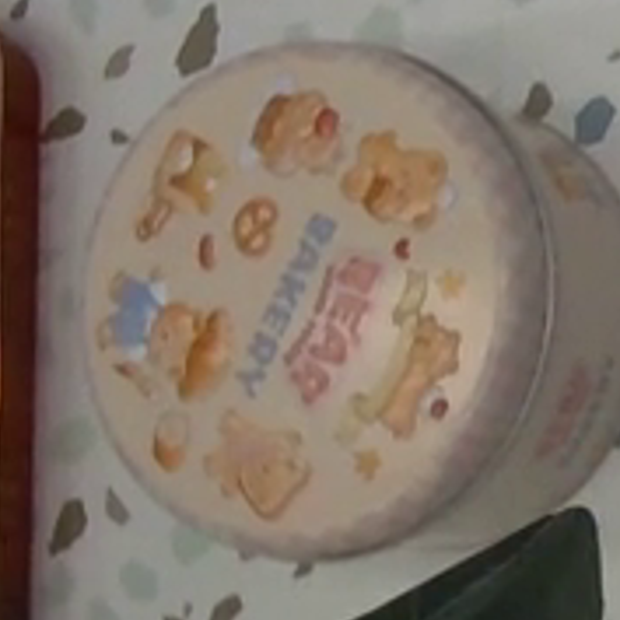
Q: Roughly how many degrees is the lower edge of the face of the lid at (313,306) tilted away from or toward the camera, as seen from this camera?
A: Toward by 8°
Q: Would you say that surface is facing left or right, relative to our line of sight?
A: Left
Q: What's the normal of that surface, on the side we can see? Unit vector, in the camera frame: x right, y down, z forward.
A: x=-0.62, y=-0.10, z=-0.78
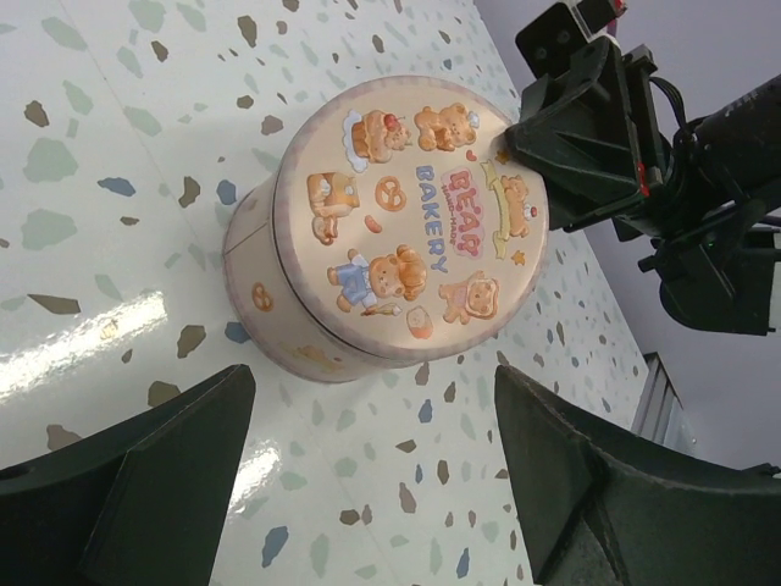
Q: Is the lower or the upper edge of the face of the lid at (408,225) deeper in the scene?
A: Upper
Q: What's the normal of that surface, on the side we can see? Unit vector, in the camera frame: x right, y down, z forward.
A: x=0.27, y=-0.07, z=-0.96
